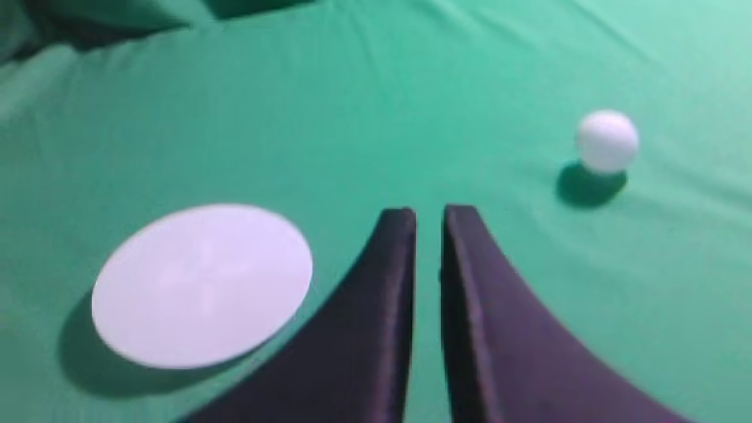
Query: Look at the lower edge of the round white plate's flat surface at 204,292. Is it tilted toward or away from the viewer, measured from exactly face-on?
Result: Toward.
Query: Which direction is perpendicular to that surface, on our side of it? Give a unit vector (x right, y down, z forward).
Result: (-0.05, -0.75, -0.66)
